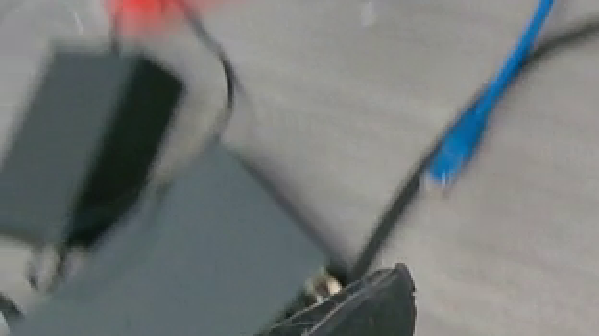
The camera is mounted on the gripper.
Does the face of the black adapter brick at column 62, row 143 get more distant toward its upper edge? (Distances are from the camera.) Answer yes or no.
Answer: yes
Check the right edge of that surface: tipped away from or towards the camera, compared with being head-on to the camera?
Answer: towards the camera
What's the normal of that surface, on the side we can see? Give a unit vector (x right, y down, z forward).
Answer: (-0.48, -0.39, -0.79)
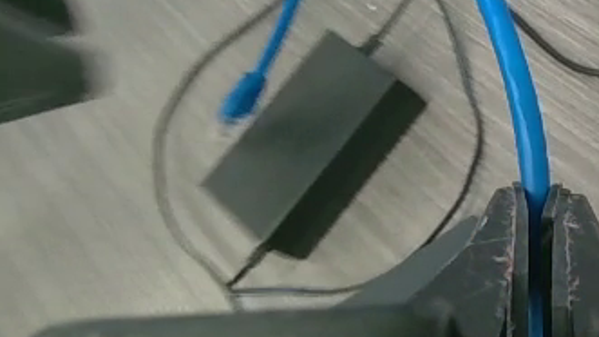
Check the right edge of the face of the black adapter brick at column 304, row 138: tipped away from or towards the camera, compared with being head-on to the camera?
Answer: towards the camera
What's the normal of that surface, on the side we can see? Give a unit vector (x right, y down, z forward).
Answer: (-0.56, -0.32, -0.76)
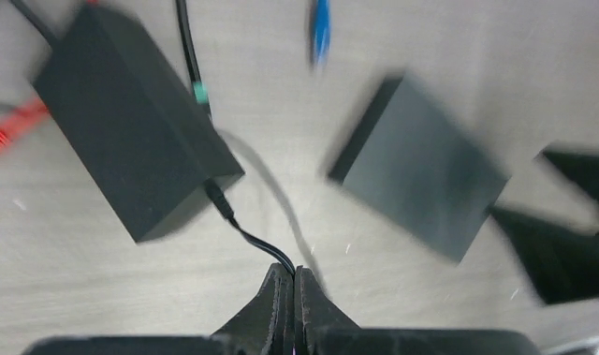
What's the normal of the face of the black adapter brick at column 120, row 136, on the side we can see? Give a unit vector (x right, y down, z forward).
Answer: (-0.34, 0.09, -0.94)
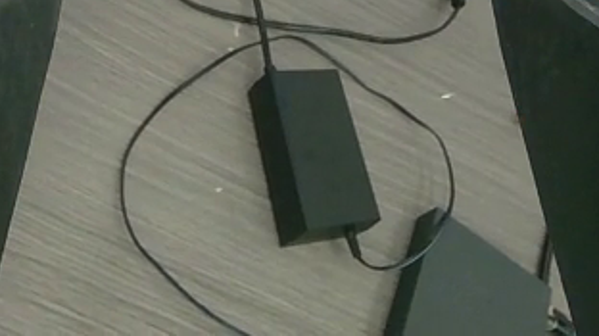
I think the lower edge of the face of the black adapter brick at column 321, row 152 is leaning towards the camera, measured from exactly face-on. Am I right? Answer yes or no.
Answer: yes
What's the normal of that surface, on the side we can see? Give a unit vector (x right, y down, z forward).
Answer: (0.44, -0.34, -0.83)
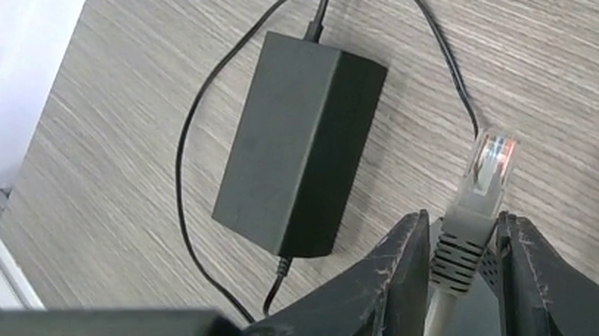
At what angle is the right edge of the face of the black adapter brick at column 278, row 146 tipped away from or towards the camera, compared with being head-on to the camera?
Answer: 48° towards the camera
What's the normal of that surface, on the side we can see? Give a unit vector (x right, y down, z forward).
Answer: (-0.71, -0.11, -0.70)
